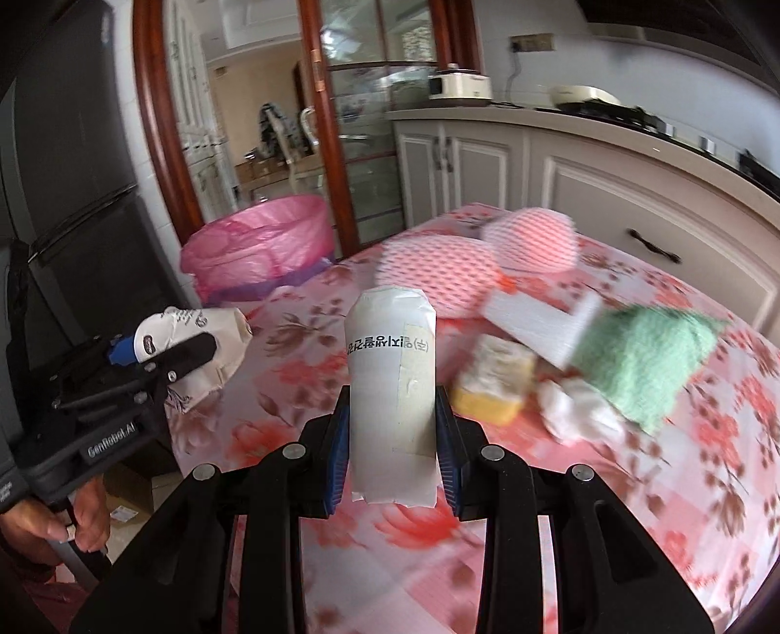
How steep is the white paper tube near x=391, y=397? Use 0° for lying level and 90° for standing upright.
30°.
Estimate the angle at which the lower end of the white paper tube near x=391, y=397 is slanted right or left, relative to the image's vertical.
3° right.
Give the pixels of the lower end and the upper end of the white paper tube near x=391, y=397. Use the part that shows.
x=397, y=508 and x=385, y=285
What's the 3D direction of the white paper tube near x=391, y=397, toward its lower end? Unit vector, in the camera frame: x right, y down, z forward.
x=0.05, y=0.93, z=-0.36
